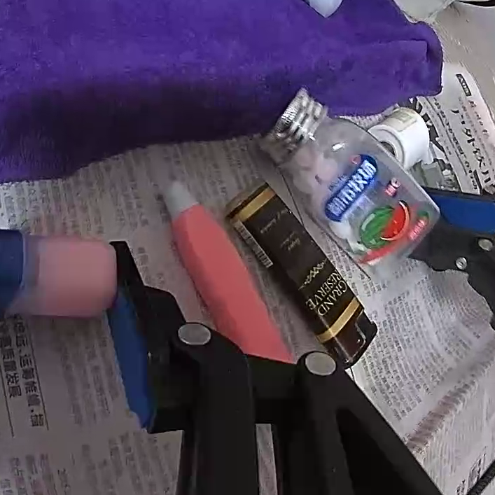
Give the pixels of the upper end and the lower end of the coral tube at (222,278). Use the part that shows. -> (167,185) and (273,373)
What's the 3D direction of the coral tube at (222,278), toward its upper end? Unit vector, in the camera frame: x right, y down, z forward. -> (-0.53, -0.84, 0.07)
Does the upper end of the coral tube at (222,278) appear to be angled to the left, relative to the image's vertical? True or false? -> true
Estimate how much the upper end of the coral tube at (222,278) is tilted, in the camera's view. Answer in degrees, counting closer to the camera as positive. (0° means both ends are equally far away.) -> -3
